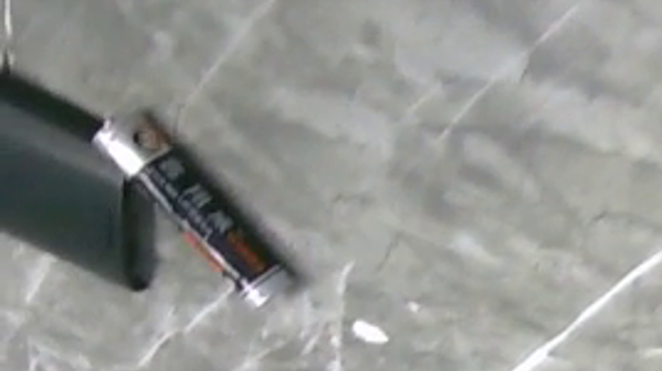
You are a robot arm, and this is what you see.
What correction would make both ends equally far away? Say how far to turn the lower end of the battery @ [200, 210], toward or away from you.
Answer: turn it 6° away from me
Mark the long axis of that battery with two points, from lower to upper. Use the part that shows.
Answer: [280, 294] and [112, 118]
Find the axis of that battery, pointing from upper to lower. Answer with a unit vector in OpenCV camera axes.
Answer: (0.63, 0.78, -0.06)
